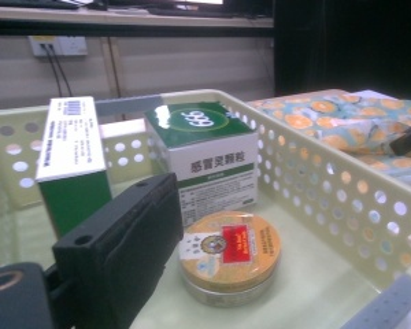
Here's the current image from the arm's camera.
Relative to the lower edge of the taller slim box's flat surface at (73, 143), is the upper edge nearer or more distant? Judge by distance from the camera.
more distant
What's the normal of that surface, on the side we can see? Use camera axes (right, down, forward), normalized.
(-0.04, -0.88, -0.47)
